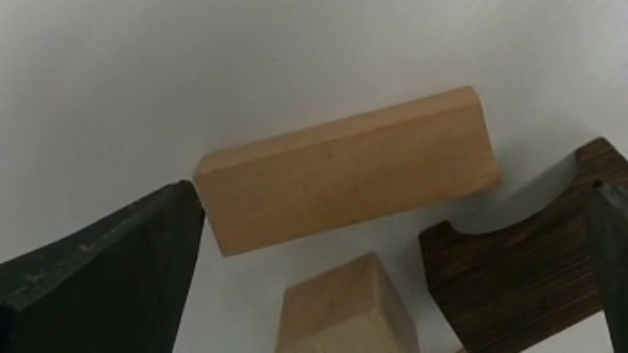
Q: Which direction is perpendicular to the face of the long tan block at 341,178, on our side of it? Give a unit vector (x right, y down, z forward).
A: [-0.06, 0.38, -0.92]
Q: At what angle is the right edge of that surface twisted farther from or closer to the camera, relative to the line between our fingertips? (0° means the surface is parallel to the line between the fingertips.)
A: 5° farther from the camera.
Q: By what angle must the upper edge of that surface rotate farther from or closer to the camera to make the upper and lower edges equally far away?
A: Turn it 22° farther from the camera.
